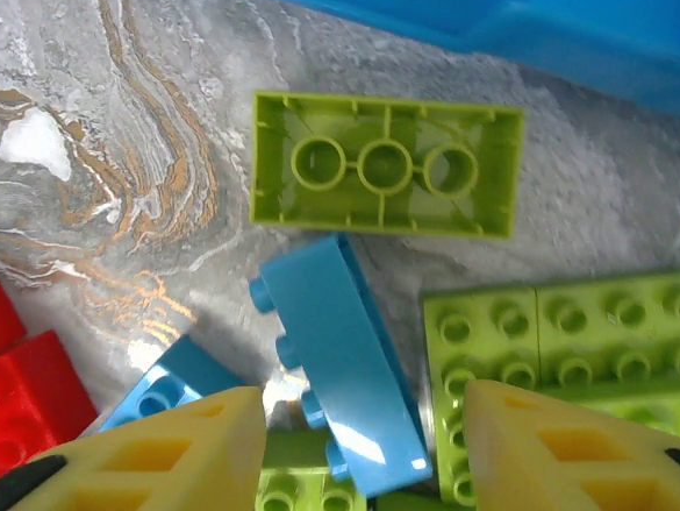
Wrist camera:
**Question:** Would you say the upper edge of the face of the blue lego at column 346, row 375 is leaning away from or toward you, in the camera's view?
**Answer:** toward

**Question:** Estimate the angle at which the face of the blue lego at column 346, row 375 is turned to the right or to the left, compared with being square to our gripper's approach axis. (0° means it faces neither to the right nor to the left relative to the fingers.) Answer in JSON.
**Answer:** {"direction": "none", "degrees": 0}

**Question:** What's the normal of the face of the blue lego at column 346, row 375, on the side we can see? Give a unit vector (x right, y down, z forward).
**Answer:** (-0.04, 0.20, -0.98)

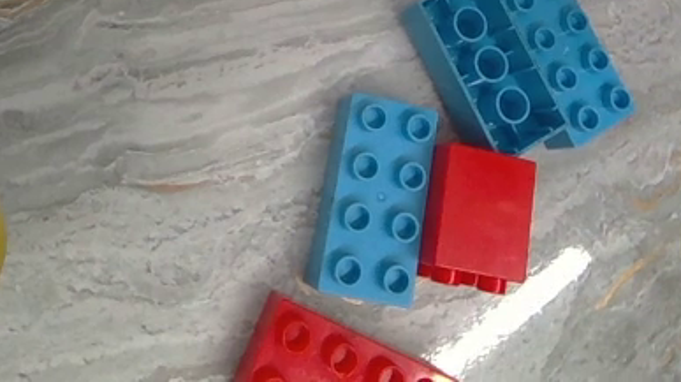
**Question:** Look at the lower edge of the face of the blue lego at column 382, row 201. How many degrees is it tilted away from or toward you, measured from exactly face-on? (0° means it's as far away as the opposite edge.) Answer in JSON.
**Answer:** {"direction": "none", "degrees": 0}

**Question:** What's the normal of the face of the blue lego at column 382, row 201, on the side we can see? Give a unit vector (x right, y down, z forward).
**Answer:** (0.24, 0.00, -0.97)

